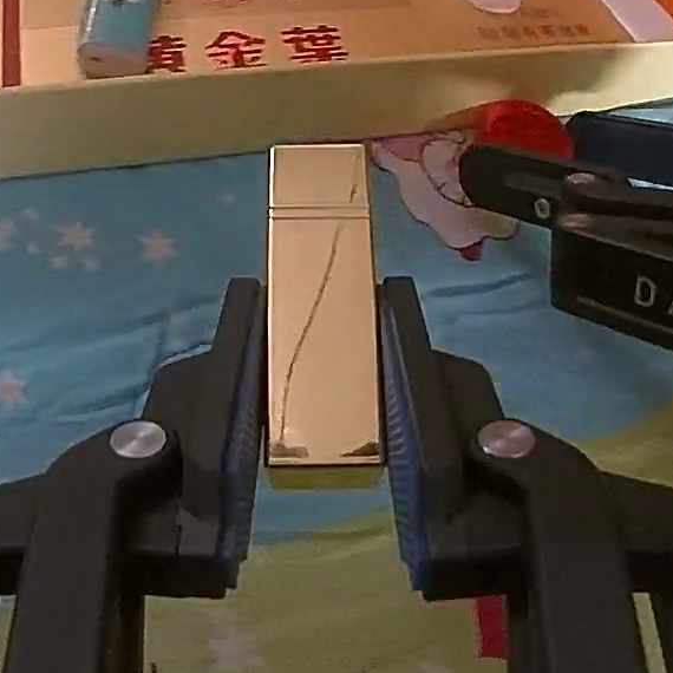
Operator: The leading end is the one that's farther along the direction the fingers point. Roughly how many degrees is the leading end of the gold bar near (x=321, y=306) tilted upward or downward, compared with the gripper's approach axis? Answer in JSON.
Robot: {"direction": "up", "degrees": 34}
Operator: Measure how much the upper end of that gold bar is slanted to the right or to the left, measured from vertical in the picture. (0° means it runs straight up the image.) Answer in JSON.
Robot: {"direction": "left", "degrees": 1}
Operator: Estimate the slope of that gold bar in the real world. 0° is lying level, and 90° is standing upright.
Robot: 6 degrees
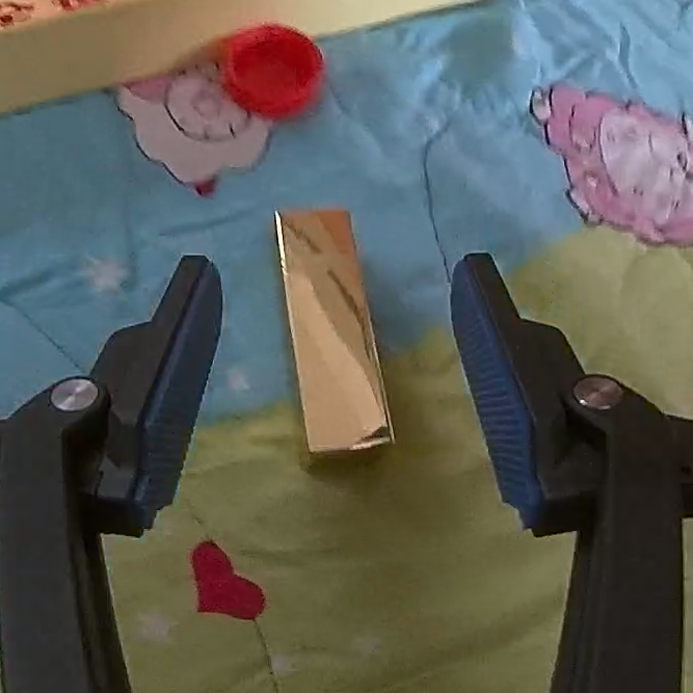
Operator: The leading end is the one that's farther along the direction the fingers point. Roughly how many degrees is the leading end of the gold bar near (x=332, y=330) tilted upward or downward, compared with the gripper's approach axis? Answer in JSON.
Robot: {"direction": "up", "degrees": 33}
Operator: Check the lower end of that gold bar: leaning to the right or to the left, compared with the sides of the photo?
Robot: right
